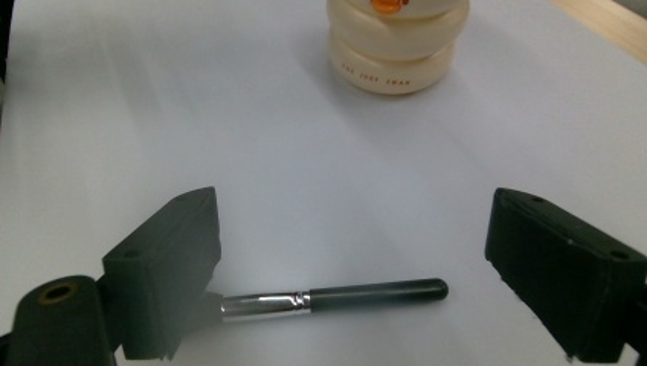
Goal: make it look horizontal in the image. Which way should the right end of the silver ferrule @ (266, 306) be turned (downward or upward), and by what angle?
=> Turn it downward by 5°
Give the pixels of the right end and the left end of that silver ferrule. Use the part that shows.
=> (309, 302) and (222, 310)
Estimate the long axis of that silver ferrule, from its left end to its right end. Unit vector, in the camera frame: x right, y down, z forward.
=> (0.99, -0.11, -0.04)
